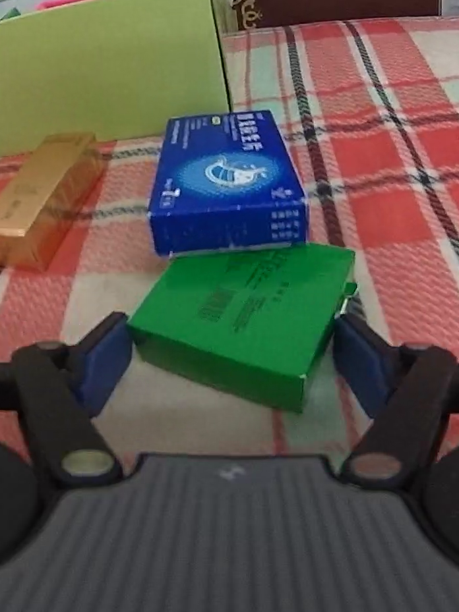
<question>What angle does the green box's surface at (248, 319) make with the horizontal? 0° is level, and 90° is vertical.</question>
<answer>6 degrees.</answer>
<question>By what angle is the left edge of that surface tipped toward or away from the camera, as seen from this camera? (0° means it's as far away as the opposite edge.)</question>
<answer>Away by 6 degrees.</answer>
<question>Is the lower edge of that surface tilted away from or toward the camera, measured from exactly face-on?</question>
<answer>Toward.</answer>
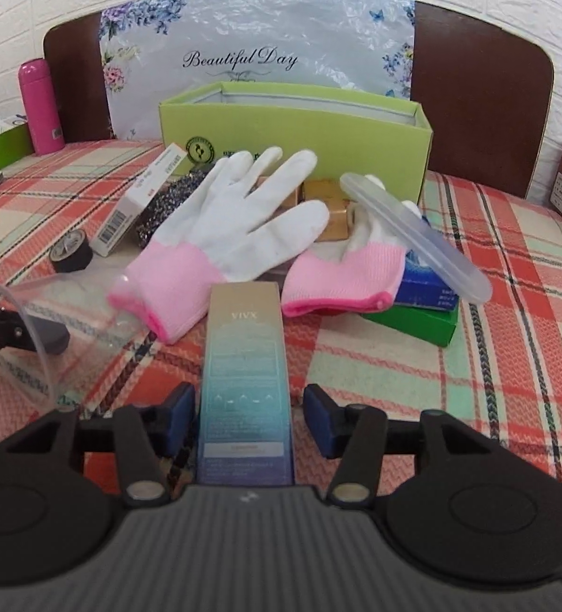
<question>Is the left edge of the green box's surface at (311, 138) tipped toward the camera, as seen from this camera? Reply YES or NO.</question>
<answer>NO</answer>
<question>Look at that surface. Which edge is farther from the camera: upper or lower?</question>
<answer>Lower.</answer>
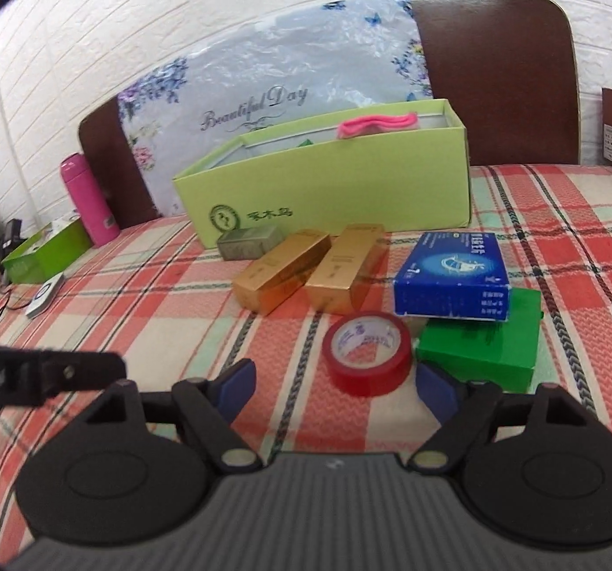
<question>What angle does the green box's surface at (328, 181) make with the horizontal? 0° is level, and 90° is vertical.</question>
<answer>88 degrees.</answer>
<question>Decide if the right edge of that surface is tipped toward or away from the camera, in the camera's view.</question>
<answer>Toward.</answer>
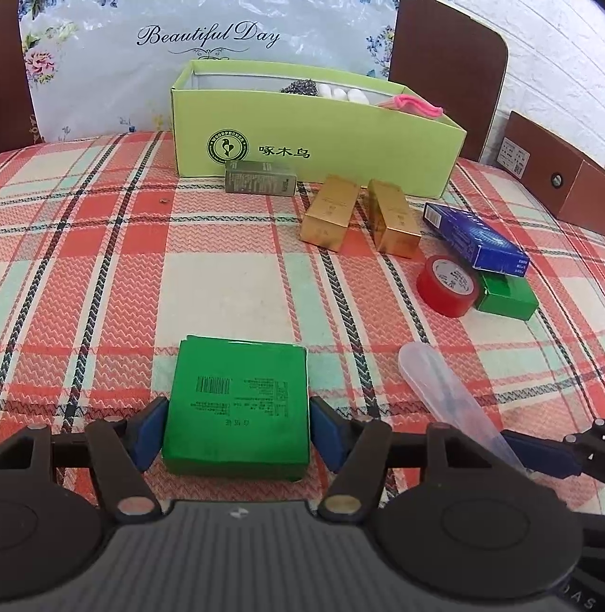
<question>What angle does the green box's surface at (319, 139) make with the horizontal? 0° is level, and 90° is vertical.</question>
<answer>88 degrees.</answer>
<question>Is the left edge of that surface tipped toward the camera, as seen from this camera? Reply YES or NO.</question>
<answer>YES</answer>
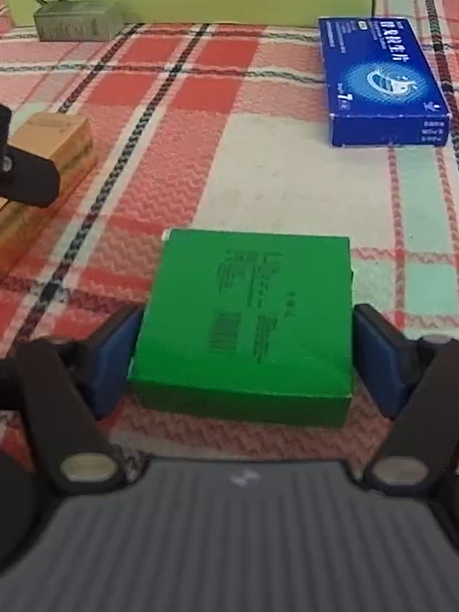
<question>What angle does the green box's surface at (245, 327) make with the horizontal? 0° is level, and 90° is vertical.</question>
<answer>1 degree.</answer>
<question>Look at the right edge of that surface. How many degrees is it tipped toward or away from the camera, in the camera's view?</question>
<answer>Toward by 5 degrees.</answer>
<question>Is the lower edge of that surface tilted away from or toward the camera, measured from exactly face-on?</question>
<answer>Toward.</answer>
